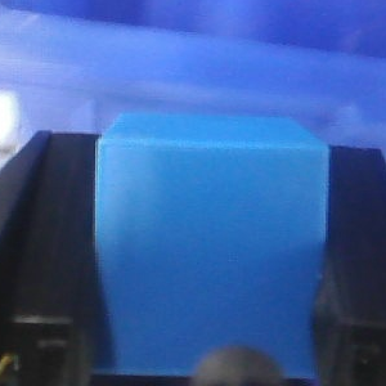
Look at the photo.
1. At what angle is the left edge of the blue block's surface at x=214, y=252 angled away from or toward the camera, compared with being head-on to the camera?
toward the camera by 5°
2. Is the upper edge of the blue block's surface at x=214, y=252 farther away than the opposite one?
no
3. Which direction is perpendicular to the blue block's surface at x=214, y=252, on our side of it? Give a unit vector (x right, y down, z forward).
x=0.05, y=0.30, z=-0.95
